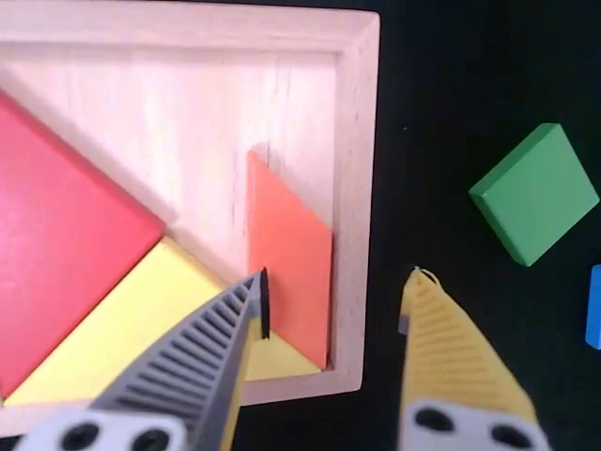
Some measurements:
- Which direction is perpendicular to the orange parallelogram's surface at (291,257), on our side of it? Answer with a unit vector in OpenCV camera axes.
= x=0.19, y=0.24, z=-0.95
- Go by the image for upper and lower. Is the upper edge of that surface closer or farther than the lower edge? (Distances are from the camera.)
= closer
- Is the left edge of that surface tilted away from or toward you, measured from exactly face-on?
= toward
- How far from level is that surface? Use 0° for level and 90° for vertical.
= 2°
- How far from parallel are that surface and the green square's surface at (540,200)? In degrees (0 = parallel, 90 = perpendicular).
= 2°
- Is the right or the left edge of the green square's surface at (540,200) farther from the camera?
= right
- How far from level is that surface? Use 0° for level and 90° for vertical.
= 1°
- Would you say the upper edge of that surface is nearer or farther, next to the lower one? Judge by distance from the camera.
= nearer
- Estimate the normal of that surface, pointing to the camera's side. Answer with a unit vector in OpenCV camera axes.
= x=0.24, y=0.24, z=-0.94
